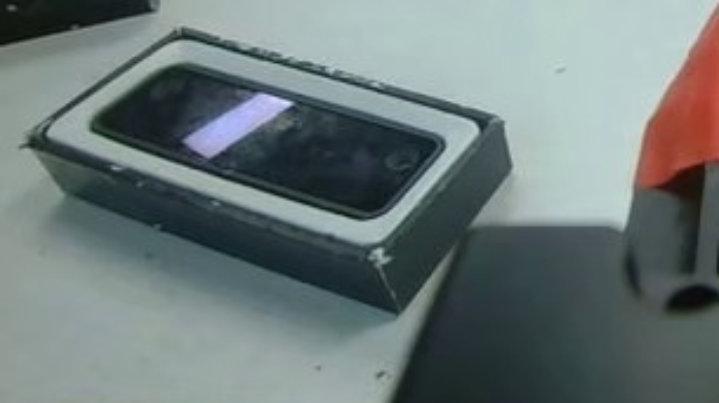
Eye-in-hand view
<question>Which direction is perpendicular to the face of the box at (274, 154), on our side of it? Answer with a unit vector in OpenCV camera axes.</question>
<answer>x=-0.30, y=-0.63, z=-0.71</answer>
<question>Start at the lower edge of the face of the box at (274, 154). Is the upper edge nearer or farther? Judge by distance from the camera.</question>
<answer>Farther</answer>
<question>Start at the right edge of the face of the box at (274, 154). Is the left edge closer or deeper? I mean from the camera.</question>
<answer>Deeper</answer>
